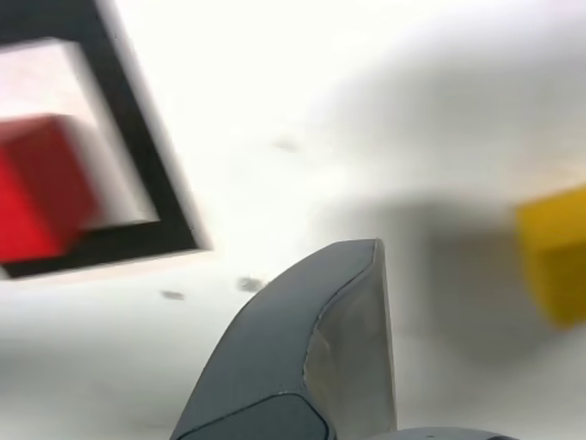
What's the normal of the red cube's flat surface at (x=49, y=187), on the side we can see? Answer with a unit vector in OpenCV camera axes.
x=0.98, y=-0.15, z=-0.15
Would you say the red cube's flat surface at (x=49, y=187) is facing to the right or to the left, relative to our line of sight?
Right.
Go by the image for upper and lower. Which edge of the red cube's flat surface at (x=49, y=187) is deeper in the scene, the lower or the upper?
Upper.
